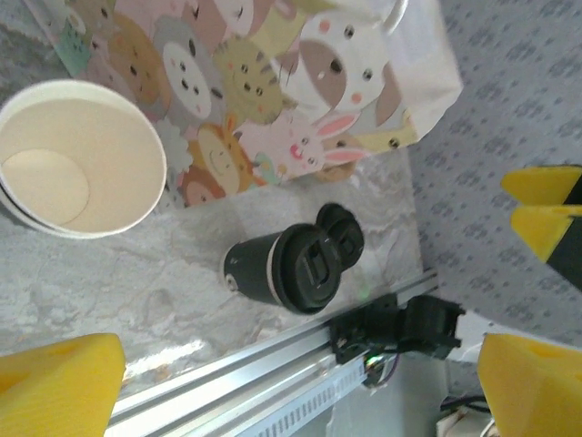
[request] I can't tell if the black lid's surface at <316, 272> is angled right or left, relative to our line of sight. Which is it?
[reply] right
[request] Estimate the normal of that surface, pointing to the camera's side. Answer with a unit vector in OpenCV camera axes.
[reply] (0.73, -0.05, -0.69)
